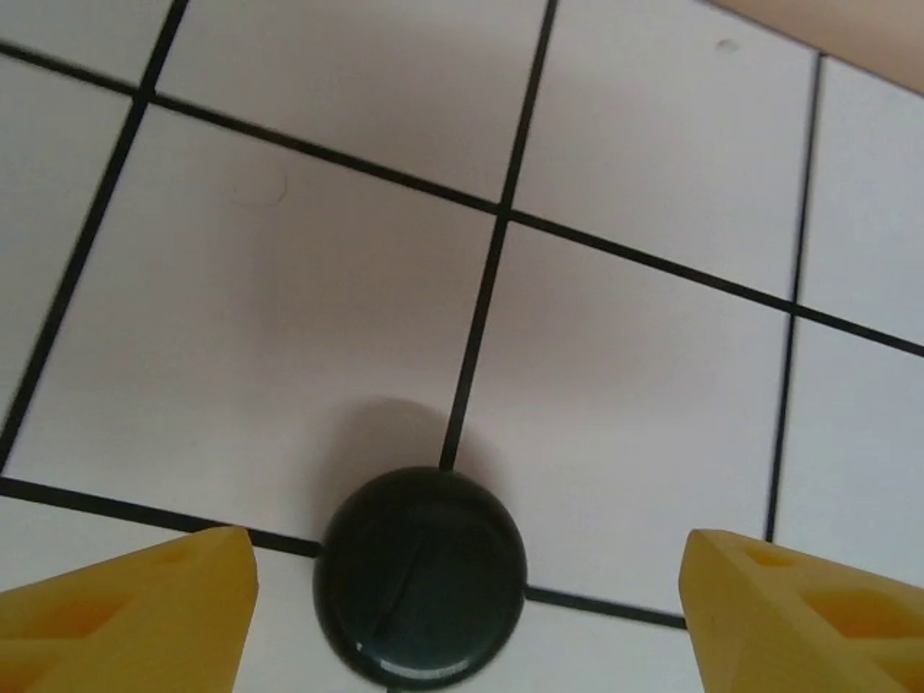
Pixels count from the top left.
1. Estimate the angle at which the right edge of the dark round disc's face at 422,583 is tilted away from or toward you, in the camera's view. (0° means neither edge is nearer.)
12 deg away from me
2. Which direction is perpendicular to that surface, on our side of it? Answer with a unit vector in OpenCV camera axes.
[0.26, -0.10, -0.96]
